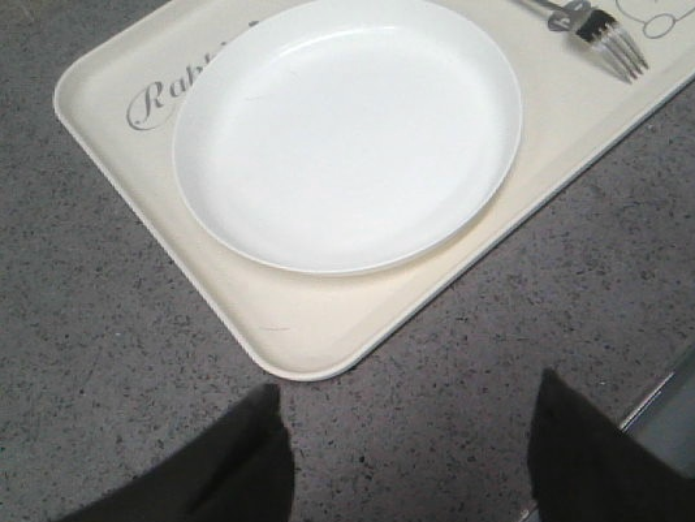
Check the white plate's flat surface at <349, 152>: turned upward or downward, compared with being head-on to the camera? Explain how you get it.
Normal (right, down, forward): x=-0.20, y=-0.47, z=-0.86
Result: upward
